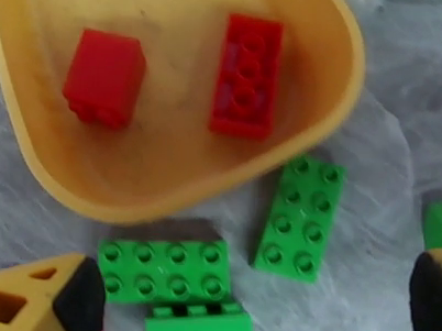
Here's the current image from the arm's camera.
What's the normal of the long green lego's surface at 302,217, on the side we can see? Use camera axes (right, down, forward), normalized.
[0.06, -0.22, -0.97]

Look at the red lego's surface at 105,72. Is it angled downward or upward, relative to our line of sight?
Up.

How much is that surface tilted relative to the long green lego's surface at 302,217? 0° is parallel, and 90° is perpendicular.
2 deg.

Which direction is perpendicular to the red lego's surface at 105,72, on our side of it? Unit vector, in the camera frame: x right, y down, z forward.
[0.02, -0.20, -0.98]

